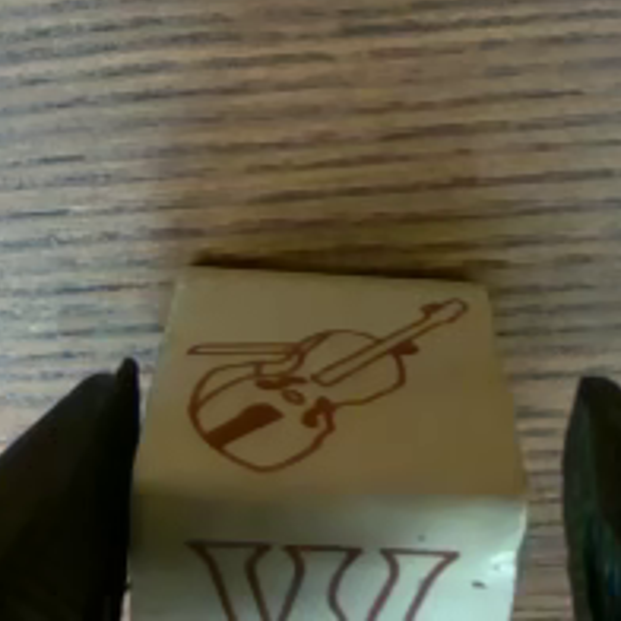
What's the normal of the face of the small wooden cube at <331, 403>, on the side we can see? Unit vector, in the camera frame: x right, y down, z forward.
x=0.03, y=-0.75, z=-0.66
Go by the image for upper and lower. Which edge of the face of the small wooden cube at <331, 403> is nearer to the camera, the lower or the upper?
Lower.
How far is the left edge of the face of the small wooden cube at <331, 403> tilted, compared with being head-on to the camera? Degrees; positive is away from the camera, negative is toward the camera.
-3
